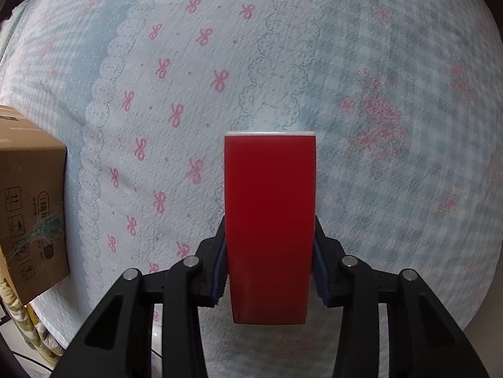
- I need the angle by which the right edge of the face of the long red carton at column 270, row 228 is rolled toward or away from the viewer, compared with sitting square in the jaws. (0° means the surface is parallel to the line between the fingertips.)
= 4° toward.
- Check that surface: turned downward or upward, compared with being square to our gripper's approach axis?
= Up.
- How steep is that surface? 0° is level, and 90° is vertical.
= 2°.
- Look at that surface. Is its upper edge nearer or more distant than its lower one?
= Nearer.
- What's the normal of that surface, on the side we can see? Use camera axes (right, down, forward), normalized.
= [-0.14, 0.11, -0.98]
